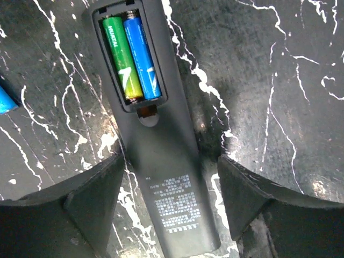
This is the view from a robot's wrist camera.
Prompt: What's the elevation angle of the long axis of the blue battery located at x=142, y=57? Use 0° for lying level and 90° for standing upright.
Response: 1°

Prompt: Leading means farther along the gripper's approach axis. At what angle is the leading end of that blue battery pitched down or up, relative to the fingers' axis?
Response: Up by 57°

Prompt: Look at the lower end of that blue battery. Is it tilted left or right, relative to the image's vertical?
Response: Right

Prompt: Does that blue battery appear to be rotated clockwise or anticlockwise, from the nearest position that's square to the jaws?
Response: Anticlockwise

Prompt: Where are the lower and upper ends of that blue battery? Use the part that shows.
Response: x=153, y=99 and x=129, y=11

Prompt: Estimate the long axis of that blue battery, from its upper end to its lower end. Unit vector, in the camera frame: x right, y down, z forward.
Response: (0.24, 0.94, 0.26)

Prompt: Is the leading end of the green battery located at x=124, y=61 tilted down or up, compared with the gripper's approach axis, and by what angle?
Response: Up by 57°

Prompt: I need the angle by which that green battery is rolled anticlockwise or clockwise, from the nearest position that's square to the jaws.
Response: Anticlockwise by 16°

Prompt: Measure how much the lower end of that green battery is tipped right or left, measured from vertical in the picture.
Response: Right by 15°

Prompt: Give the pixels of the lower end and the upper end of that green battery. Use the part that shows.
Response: x=135, y=101 and x=112, y=17

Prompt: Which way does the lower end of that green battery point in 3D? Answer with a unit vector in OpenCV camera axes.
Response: (0.22, 0.94, 0.28)

